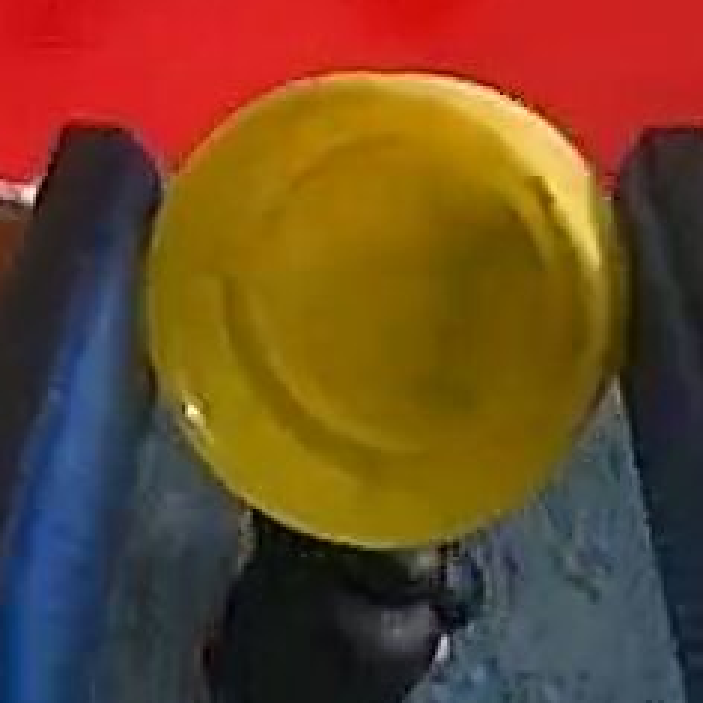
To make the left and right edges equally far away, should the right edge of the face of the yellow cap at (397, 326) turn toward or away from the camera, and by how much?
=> Turn it 6 degrees away from the camera.
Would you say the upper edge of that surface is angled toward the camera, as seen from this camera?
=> Yes.
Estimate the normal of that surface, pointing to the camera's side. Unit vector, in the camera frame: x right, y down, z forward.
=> [-0.12, 0.31, -0.94]
